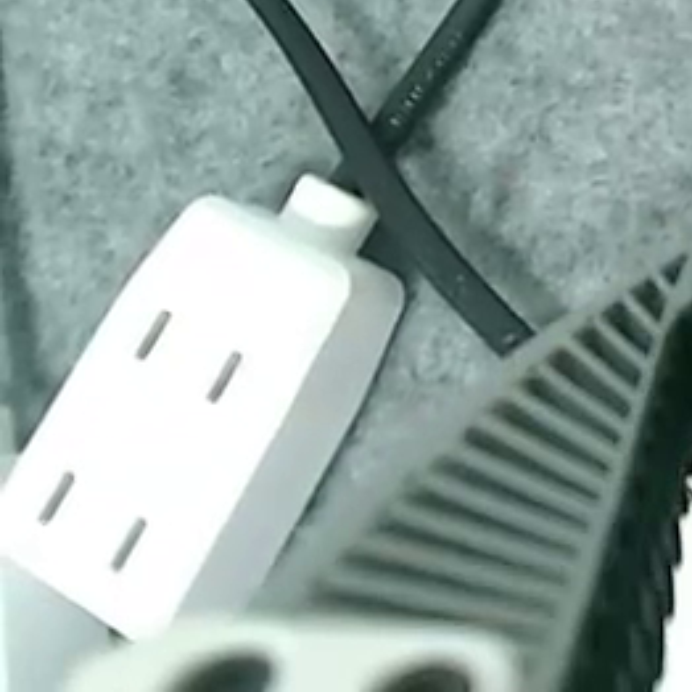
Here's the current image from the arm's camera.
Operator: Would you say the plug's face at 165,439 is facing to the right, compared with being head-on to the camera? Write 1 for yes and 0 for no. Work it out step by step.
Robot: Normal (right, down, forward): [-0.44, -0.10, -0.89]
Result: 0
